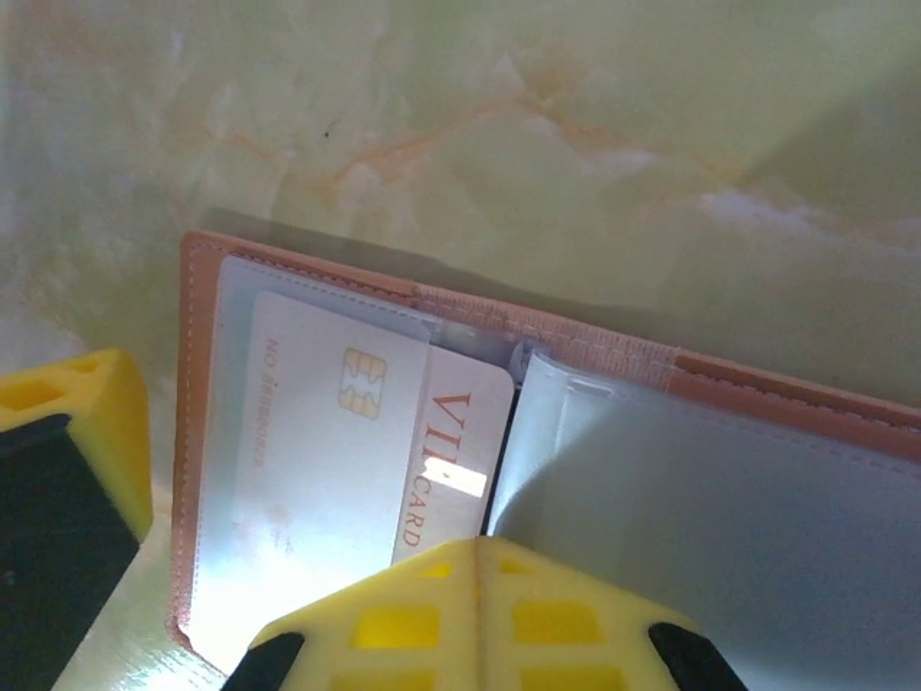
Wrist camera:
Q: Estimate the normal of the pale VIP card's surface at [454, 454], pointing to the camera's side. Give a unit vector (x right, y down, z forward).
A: x=-0.43, y=0.16, z=-0.89
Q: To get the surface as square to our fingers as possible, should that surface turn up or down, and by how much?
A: Turn it 15° down
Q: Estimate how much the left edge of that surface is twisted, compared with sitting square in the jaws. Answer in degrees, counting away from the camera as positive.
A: 25
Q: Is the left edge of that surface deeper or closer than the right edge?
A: Deeper
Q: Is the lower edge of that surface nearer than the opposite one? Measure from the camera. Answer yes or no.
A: No
